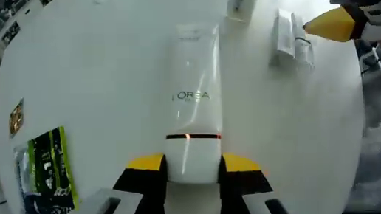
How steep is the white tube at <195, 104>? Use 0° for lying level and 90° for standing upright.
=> 1 deg
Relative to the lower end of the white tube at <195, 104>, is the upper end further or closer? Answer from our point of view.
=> Further
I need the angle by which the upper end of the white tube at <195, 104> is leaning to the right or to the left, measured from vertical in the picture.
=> 0 deg
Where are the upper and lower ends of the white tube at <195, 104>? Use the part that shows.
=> <195, 24> and <194, 183>
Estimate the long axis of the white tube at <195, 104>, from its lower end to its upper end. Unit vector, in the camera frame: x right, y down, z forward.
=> [0.02, -0.90, 0.43]
